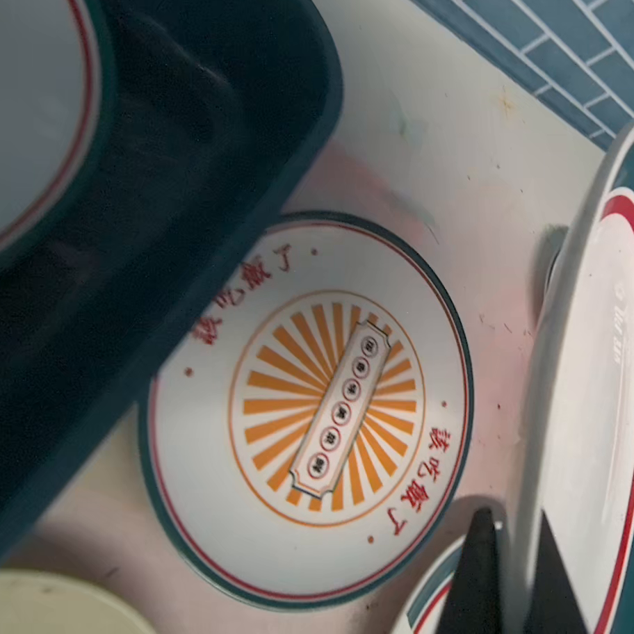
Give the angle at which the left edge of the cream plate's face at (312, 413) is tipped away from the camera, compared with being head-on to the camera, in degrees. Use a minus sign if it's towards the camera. -27
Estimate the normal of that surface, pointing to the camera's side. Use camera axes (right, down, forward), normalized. x=0.46, y=-0.16, z=-0.87
